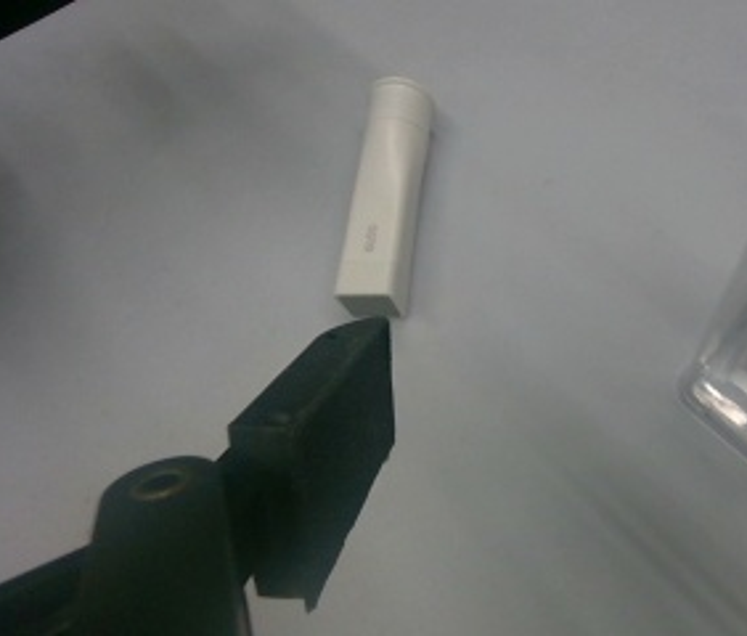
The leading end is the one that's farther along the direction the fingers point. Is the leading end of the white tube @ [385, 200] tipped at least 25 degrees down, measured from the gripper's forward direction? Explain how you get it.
Ends: upper [405, 79]; lower [366, 315]
Axis, lower to upper (right, down, forward): x=0.14, y=-0.91, z=0.39
Fingers: x=0.25, y=-0.30, z=0.92
Result: no

